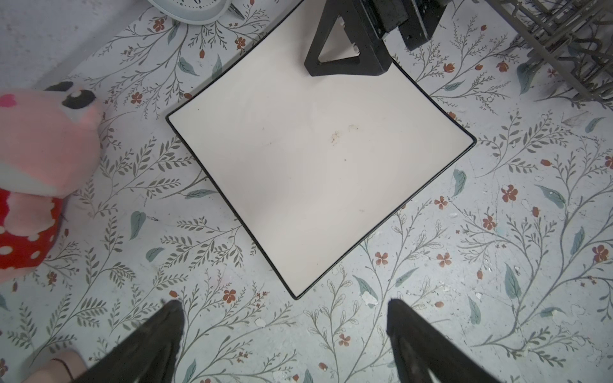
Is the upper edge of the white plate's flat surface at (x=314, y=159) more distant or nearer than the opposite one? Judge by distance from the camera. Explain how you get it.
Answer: Normal (right, down, forward): x=0.02, y=-0.09, z=-1.00
Result: more distant
